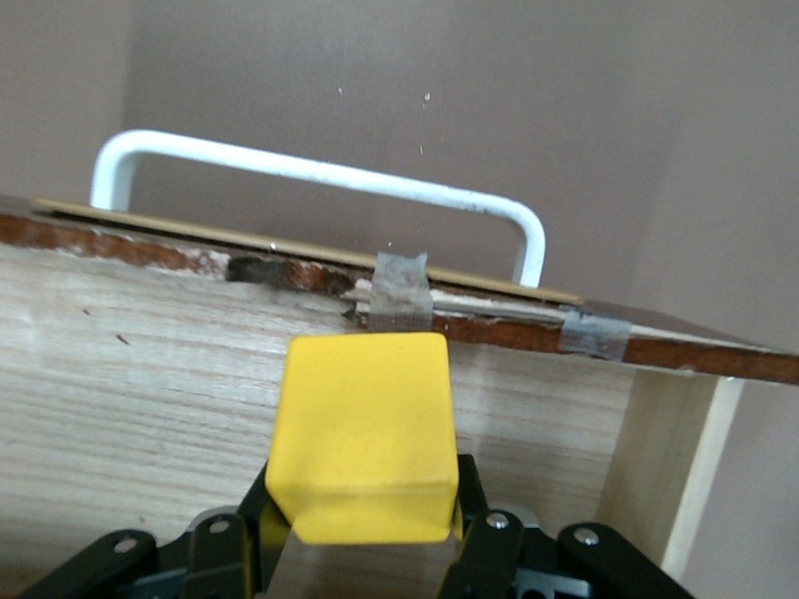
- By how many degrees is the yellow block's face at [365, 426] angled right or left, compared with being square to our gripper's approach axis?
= 4 degrees left
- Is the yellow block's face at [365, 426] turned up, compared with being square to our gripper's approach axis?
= yes
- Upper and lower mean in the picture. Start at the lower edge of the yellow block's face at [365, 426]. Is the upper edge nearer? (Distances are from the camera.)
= no
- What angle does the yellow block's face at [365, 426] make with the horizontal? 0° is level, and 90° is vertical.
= 39 degrees
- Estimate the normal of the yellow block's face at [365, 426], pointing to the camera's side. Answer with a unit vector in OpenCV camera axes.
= [-0.06, -0.44, -0.90]
